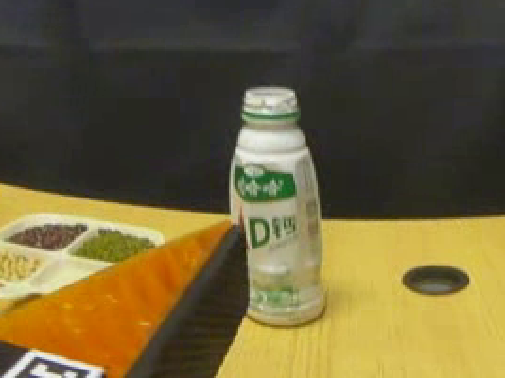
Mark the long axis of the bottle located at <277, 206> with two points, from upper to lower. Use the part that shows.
<266, 87> and <292, 324>
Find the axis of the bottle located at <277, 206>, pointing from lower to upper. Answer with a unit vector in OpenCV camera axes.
(-0.07, -0.95, -0.29)
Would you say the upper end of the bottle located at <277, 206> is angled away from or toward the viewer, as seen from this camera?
Toward
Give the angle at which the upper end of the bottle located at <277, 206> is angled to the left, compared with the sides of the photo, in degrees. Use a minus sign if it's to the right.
6
